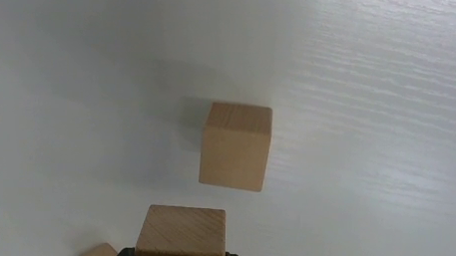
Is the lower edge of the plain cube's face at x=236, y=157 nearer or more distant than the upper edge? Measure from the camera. more distant
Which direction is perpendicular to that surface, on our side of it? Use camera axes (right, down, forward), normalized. [-0.14, 0.41, -0.90]
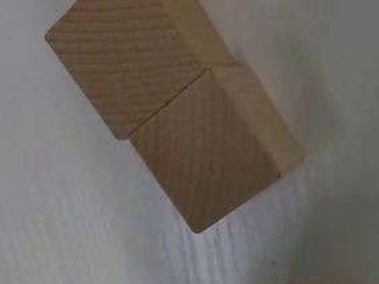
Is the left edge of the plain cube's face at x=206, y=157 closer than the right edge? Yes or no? no
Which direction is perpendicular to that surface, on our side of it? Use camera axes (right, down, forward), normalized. [-0.36, 0.12, -0.92]
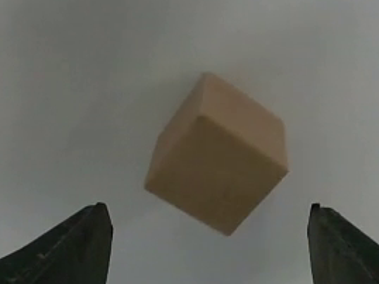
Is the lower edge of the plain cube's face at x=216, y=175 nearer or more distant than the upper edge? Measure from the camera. more distant
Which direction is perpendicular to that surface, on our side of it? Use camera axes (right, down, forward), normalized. [-0.10, 0.43, -0.90]
